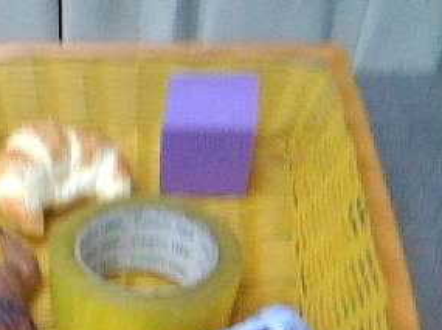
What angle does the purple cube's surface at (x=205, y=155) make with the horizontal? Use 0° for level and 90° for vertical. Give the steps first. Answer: Normal (right, down, forward): [-0.02, 0.66, -0.75]
Up: [0.09, -0.84, -0.54]
Result: 81°
